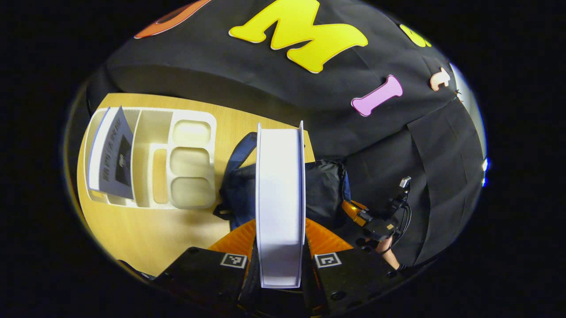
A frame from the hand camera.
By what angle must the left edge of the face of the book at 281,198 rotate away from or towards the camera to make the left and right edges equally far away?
Turn it 1° towards the camera.
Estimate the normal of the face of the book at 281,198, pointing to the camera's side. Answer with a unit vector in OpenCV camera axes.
x=-0.01, y=-0.21, z=-0.98
